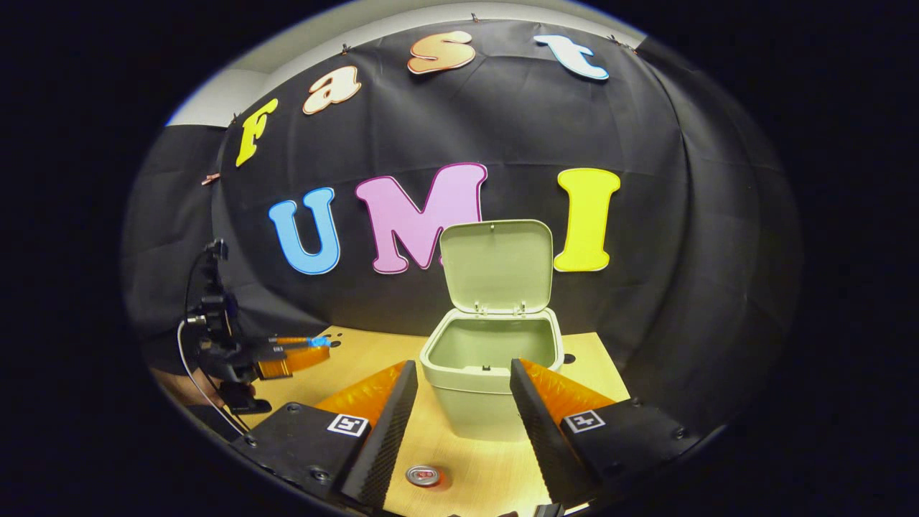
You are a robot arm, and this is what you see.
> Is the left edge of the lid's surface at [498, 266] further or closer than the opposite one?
Further.
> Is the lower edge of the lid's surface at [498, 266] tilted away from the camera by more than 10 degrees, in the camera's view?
Yep.
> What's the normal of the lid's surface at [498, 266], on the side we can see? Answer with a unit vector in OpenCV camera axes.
(-0.28, 0.35, -0.89)
